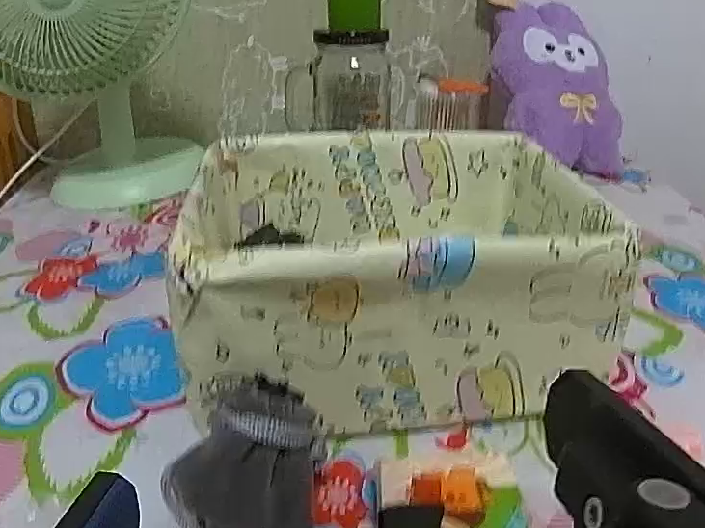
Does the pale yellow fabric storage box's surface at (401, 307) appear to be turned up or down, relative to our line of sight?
Down.
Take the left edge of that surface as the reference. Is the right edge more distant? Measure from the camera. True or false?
True.
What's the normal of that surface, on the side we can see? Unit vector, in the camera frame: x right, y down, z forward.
x=0.14, y=0.50, z=-0.86
